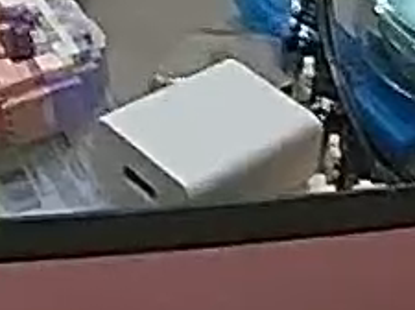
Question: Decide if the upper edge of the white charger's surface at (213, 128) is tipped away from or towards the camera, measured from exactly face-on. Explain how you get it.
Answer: Normal (right, down, forward): x=0.12, y=-0.76, z=-0.64
Result: Away from the camera.

